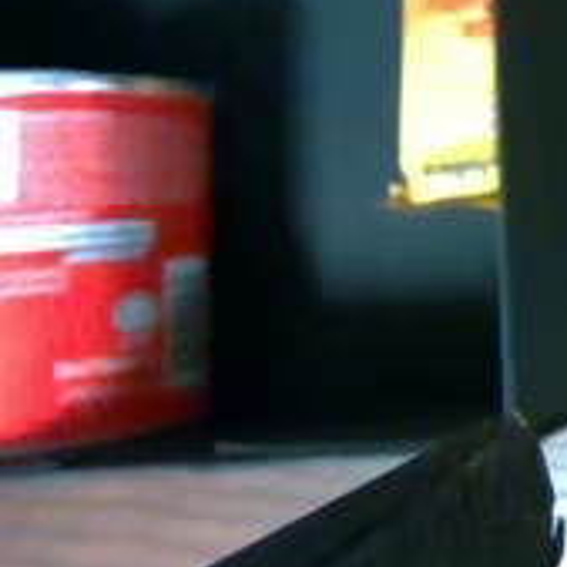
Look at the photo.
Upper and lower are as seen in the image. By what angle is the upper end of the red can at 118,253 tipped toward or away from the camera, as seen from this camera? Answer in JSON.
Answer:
{"direction": "toward", "degrees": 1}
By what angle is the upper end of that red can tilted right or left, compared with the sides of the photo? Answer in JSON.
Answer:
{"direction": "right", "degrees": 1}
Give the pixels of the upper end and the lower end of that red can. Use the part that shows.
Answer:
121,72 and 114,440
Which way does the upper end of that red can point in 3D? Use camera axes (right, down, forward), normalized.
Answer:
x=-0.04, y=-1.00, z=-0.05
